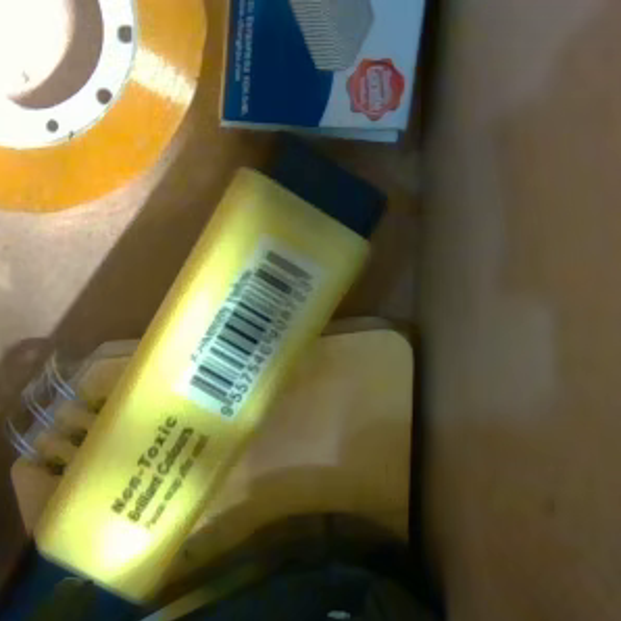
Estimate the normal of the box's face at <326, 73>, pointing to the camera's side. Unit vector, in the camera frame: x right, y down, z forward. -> [0.08, 0.33, -0.94]
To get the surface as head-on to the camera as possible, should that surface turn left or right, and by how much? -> turn it left by 5 deg
